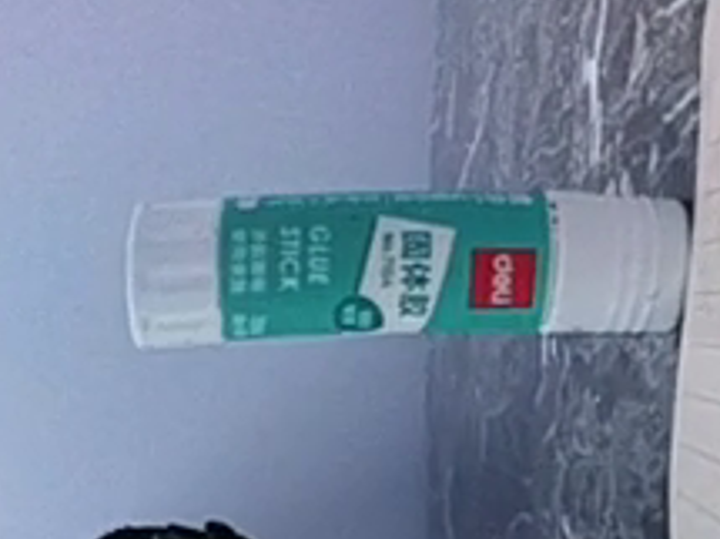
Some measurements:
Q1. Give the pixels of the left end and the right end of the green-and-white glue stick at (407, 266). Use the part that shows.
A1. (128, 281) and (684, 269)

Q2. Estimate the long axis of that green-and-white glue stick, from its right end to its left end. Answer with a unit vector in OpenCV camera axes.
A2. (-1.00, 0.00, 0.00)

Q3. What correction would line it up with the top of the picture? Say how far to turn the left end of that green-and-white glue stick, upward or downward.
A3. Turn it 1 degree upward.

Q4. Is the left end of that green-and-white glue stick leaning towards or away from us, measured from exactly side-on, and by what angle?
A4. 2 degrees towards us.

